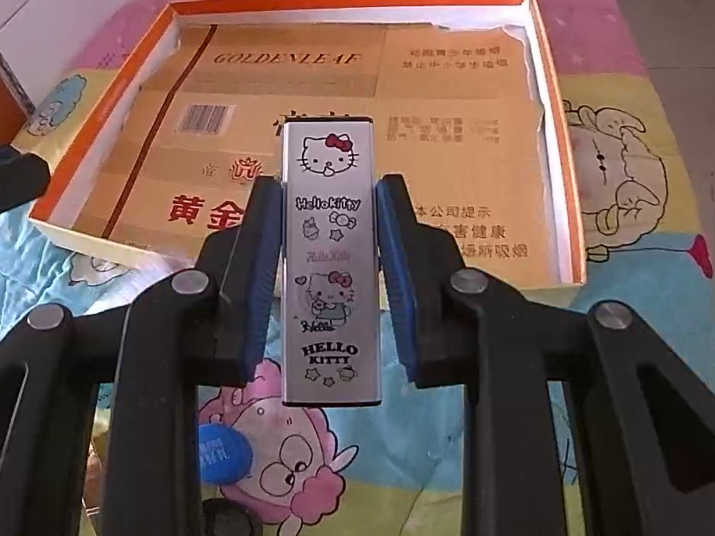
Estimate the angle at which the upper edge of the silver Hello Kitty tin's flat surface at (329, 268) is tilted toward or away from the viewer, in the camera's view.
5 degrees away.
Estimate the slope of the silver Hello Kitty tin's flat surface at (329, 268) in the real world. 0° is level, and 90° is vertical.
23 degrees.
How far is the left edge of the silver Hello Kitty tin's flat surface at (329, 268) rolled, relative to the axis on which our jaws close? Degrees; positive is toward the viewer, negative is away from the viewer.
-2
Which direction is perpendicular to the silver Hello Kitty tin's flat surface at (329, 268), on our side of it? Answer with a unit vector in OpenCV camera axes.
x=0.02, y=-0.08, z=-1.00
